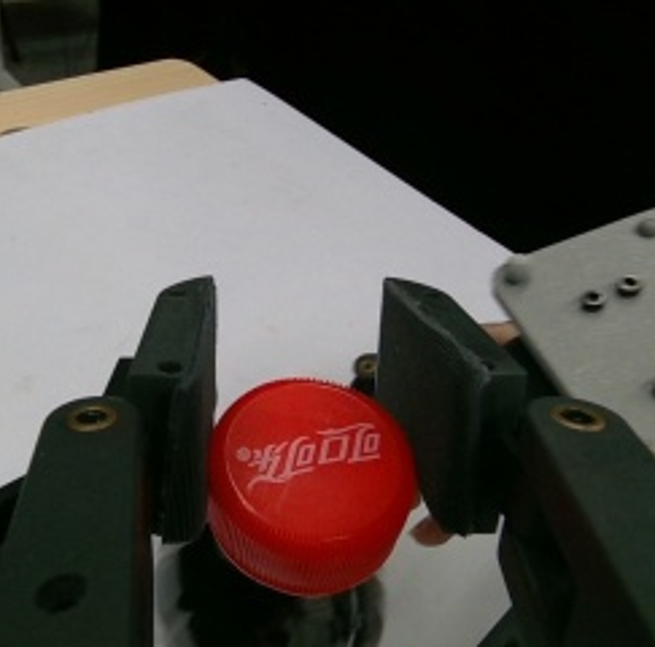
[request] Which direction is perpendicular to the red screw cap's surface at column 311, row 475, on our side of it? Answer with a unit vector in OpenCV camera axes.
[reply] (0.12, -0.67, -0.73)
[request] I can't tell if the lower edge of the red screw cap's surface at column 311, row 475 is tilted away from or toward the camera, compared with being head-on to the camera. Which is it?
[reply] Toward.
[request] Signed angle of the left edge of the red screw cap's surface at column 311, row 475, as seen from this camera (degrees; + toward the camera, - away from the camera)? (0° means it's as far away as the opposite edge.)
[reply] 7
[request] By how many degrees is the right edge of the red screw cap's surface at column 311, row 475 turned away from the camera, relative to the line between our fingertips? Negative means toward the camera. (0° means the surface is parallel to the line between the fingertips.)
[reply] 2
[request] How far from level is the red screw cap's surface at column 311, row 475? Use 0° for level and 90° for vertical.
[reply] 10°.
